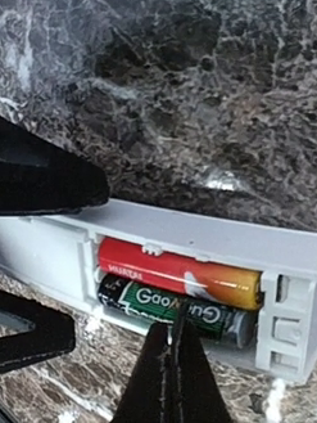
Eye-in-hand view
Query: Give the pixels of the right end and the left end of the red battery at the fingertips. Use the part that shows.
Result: [264, 293] and [98, 254]
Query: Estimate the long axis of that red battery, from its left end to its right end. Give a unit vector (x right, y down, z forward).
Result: [0.84, 0.14, -0.52]
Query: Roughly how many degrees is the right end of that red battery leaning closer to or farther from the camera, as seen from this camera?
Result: 28 degrees closer.
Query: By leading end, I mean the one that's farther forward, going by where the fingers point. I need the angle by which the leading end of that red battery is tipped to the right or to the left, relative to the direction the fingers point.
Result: 61 degrees left.
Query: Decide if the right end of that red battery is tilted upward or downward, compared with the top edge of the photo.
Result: Down.
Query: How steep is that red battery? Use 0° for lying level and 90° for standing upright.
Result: 2 degrees.
